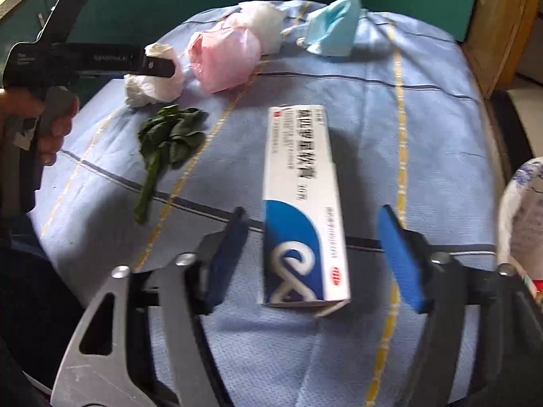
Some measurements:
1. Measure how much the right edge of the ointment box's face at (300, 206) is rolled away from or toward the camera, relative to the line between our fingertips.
2 degrees toward
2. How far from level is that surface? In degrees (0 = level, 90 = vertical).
1 degree
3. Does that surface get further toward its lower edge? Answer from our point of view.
no
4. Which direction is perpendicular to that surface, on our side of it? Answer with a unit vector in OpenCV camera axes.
x=-0.17, y=-0.48, z=-0.86
